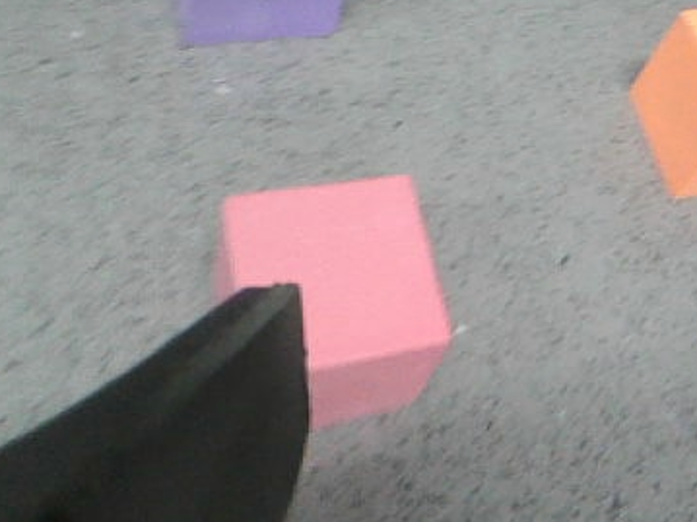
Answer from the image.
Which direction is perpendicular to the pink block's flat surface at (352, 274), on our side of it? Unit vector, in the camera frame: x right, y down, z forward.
x=0.12, y=-0.45, z=-0.89
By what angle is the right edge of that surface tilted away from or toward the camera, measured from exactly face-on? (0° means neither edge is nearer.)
Away from the camera by 8°.
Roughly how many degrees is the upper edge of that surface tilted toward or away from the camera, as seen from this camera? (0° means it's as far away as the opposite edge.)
Away from the camera by 26°.
